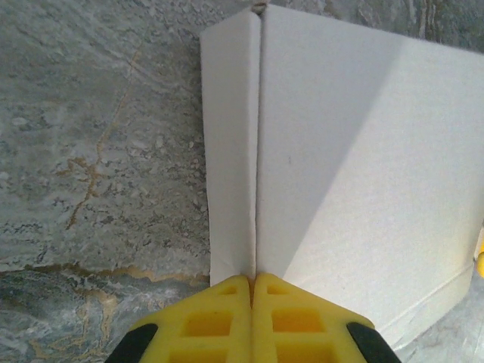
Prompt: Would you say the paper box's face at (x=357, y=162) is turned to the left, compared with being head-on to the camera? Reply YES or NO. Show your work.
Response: Normal (right, down, forward): x=0.56, y=0.27, z=-0.78
Result: NO

